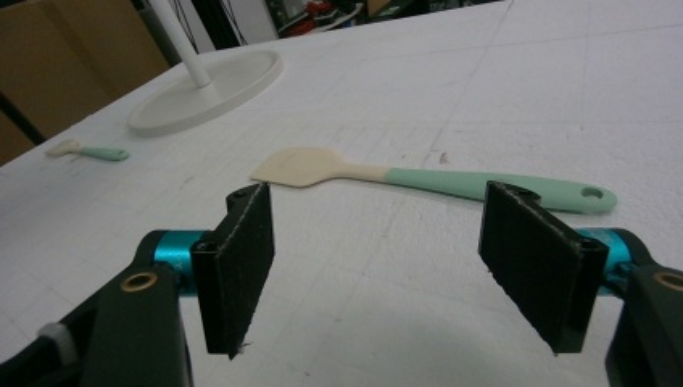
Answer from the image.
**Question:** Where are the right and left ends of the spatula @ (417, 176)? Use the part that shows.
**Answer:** (617, 196) and (253, 160)

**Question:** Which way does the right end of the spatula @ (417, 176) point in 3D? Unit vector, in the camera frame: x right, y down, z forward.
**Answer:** [0.80, 0.12, -0.59]

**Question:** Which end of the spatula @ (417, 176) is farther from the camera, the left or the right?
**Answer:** left

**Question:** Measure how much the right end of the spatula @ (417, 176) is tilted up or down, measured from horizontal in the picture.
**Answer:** 6 deg down

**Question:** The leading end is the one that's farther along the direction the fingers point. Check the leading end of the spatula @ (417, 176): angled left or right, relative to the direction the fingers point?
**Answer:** left

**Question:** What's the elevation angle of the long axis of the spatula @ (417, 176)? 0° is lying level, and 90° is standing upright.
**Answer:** 2 deg

